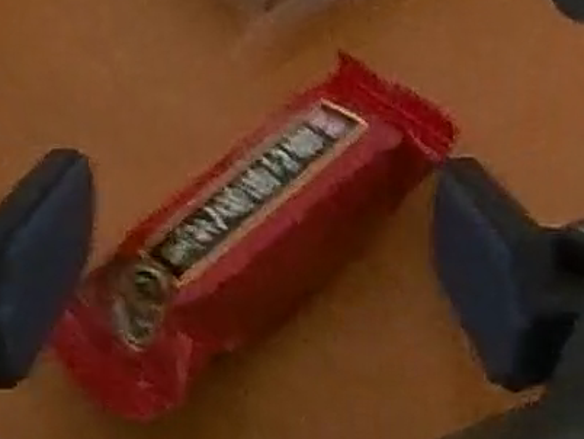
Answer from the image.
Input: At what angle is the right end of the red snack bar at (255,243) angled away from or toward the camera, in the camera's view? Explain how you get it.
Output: Ends: right (425,91); left (80,389)
Axis, left to right (right, down, forward): [0.70, -0.62, 0.35]
Result: 19° away from the camera
